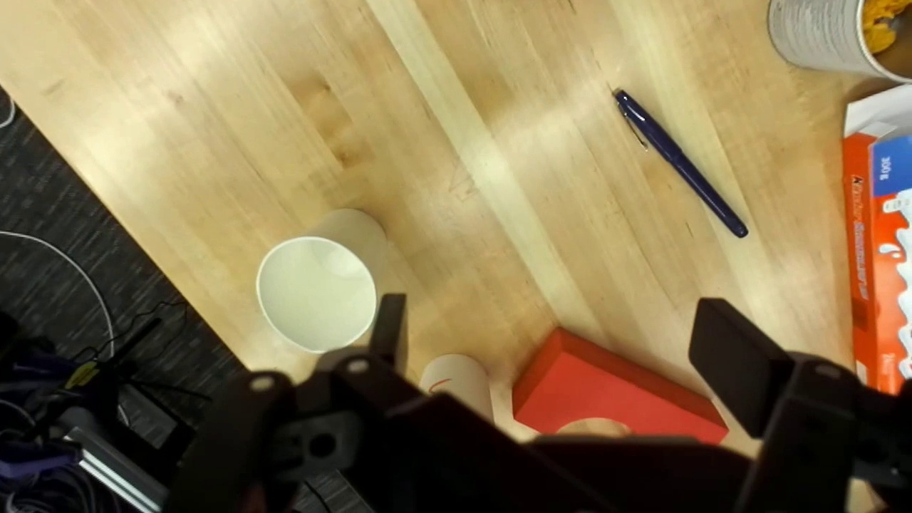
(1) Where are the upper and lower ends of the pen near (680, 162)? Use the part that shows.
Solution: (617, 91) and (745, 236)
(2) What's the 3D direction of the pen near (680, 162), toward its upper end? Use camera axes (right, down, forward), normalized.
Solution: [-0.72, -0.65, -0.24]
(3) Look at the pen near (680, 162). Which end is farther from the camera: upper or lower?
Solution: the lower end
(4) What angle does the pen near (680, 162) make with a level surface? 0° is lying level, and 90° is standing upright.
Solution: 2°
